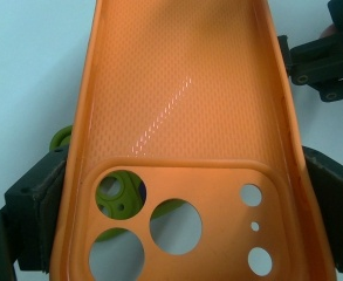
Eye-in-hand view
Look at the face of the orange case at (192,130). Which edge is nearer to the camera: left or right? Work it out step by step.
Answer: Normal (right, down, forward): (0.10, -0.43, -0.90)
Result: left
